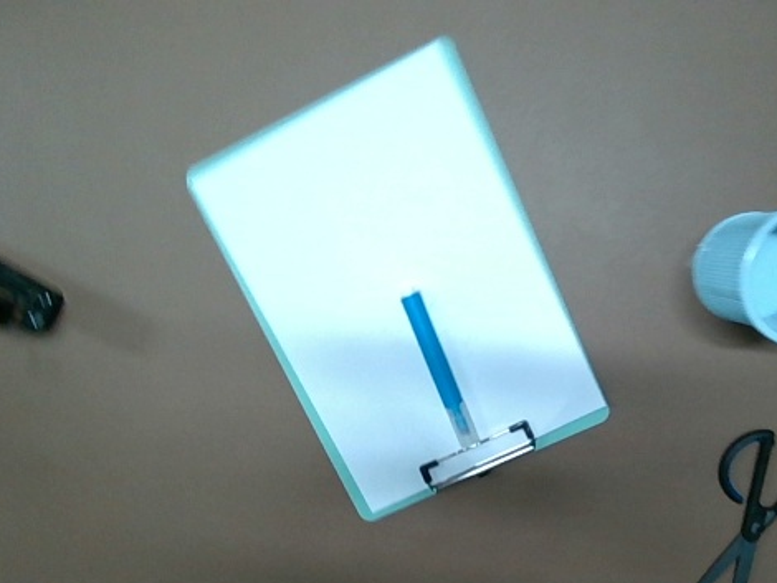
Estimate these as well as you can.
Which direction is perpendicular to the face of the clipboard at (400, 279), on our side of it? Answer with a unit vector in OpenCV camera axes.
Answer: x=-0.15, y=0.04, z=-0.99
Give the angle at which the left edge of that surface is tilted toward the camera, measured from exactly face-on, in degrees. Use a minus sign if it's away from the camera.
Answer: -8
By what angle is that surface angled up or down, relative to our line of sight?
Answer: 1° down
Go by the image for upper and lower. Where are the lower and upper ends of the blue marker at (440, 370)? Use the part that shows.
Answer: (472, 446) and (408, 294)
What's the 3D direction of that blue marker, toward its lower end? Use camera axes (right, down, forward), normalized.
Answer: x=0.39, y=0.92, z=0.06
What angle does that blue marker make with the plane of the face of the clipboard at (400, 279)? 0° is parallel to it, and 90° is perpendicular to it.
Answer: 4°
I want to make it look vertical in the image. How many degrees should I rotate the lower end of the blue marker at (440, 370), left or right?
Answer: turn it 23° left
